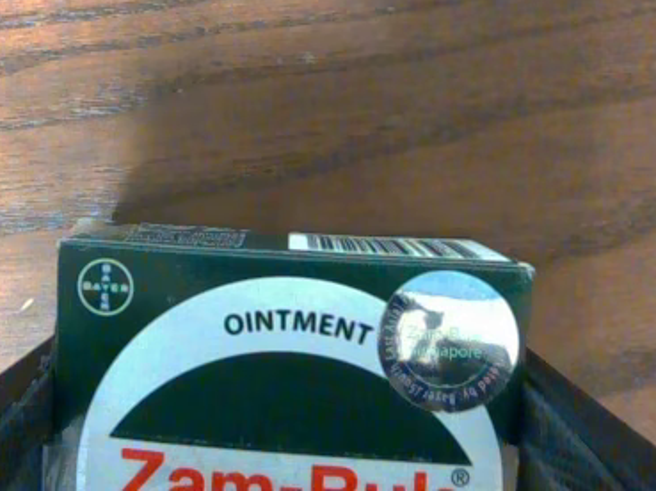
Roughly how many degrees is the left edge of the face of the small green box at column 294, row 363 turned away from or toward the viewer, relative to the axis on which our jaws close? 1° away
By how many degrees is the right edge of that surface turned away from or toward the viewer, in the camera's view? 0°
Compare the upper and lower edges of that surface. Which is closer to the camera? upper
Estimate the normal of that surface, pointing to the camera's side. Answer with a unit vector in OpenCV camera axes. (0.06, 0.14, -0.99)
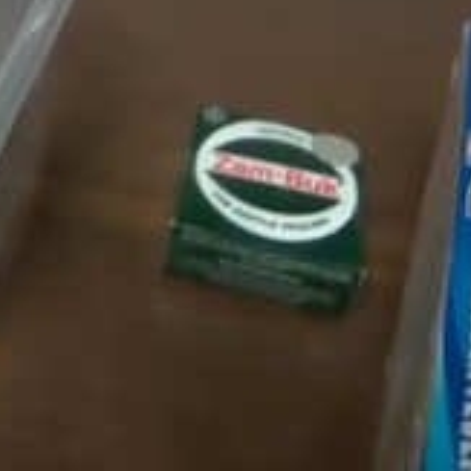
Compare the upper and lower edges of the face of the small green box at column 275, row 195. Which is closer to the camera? lower
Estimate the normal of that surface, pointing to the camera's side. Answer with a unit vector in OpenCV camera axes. (0.18, -0.65, -0.74)
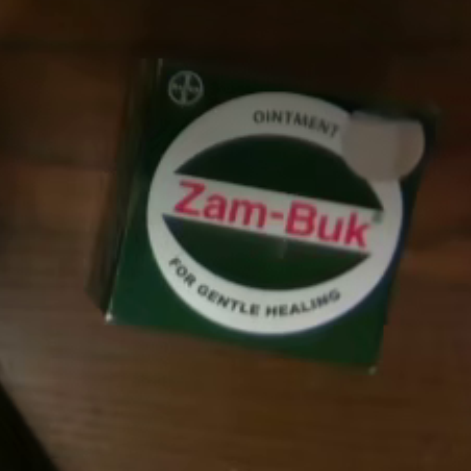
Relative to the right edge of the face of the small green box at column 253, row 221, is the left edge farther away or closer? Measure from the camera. closer
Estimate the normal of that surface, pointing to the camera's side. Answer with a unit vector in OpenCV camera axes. (0.32, 0.17, -0.93)
